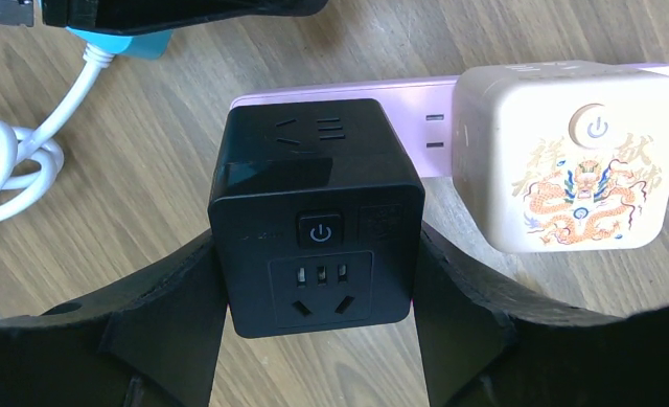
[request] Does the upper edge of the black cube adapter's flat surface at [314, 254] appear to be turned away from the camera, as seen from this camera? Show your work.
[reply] Normal (right, down, forward): (0.09, 0.59, -0.81)
Result: nope
